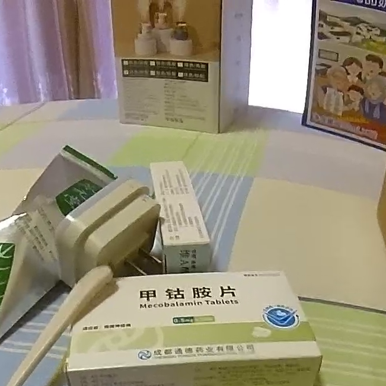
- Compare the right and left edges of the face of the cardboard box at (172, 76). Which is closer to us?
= Right
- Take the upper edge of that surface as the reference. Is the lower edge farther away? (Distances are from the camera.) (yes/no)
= Yes
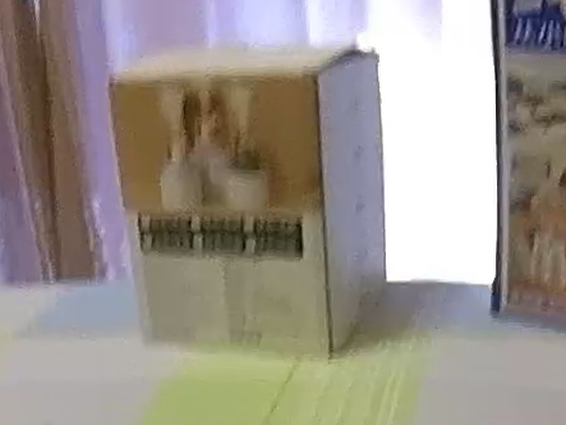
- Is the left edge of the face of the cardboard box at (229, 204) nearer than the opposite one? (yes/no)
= No
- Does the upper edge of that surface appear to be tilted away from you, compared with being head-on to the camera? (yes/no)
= No
